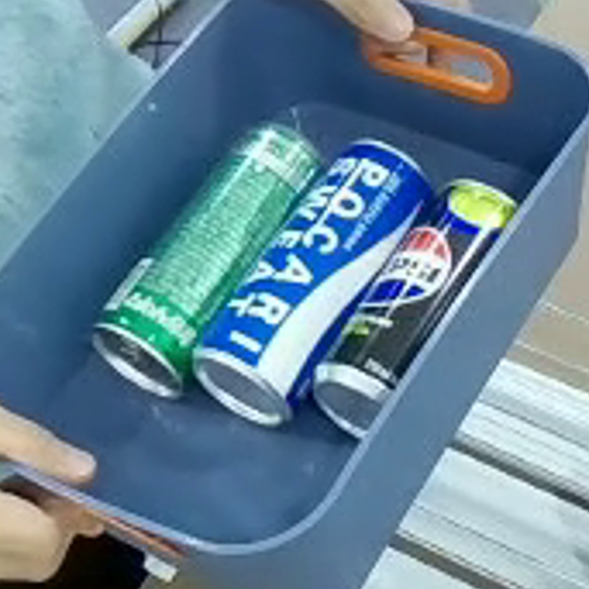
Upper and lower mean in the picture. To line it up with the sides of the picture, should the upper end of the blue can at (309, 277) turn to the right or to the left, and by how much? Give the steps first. Ends: upper (400, 152); lower (221, 404)
Result: turn it 35 degrees left
